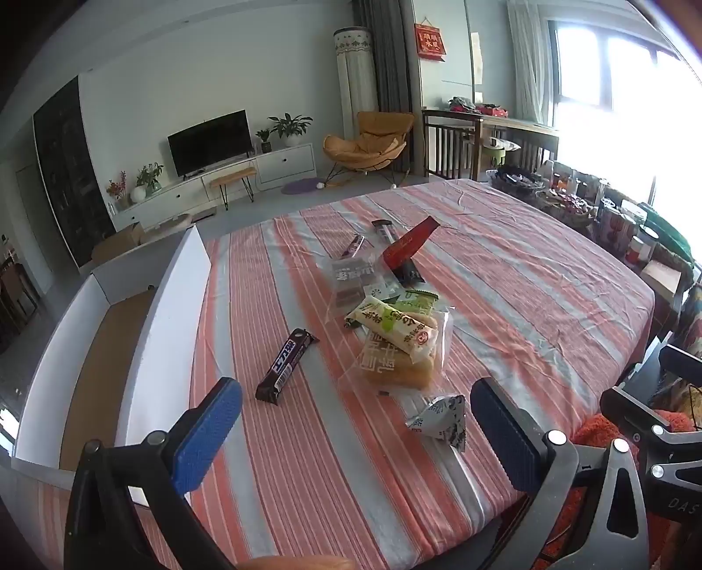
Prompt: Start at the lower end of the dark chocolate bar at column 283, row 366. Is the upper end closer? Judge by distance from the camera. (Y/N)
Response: N

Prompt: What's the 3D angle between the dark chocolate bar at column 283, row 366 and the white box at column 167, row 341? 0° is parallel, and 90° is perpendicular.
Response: 38 degrees

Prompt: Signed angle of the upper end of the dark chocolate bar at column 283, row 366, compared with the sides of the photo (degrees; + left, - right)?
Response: -31

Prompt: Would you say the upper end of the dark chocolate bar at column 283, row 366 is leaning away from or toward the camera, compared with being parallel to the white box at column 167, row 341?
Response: Toward the camera

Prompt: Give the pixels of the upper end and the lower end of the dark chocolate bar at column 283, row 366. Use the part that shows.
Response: column 305, row 329 and column 262, row 402

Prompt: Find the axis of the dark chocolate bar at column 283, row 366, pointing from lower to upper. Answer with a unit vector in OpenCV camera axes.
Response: [0.35, -0.63, 0.69]

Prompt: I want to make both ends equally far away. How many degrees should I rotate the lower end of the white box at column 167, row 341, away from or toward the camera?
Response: Turn it away from the camera by 52 degrees

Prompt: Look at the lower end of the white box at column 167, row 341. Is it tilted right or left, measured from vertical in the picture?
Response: Left

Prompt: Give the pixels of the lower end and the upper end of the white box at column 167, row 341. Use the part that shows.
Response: column 149, row 455 and column 206, row 231

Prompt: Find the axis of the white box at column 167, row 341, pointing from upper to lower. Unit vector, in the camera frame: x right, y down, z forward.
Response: [0.29, 0.55, -0.78]

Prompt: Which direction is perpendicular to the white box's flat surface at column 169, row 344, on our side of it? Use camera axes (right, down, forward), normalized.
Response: [0.95, -0.24, 0.19]

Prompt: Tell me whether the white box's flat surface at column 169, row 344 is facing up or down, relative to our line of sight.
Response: Up

